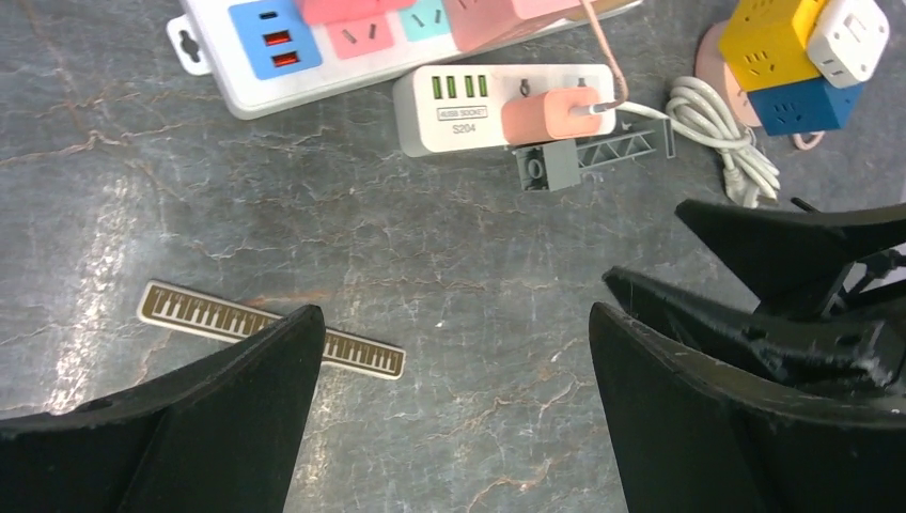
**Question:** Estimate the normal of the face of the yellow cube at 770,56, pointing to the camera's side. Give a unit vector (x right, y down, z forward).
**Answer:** (-0.56, 0.81, -0.18)

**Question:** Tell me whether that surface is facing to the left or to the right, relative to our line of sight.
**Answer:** to the left

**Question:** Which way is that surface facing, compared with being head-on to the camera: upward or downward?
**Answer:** downward

